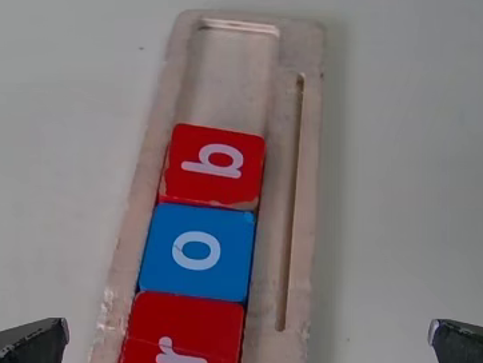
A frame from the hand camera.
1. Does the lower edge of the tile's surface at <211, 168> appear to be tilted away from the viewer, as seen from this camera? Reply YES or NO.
NO
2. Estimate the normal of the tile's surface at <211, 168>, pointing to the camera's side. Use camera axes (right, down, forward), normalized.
(0.11, -0.62, -0.78)
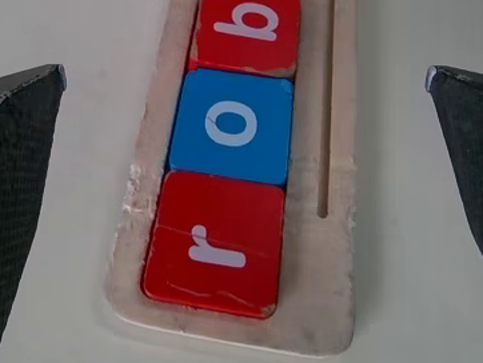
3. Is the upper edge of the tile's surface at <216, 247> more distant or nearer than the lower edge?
More distant
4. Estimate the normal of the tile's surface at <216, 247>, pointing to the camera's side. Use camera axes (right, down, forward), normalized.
(0.10, -0.30, -0.95)
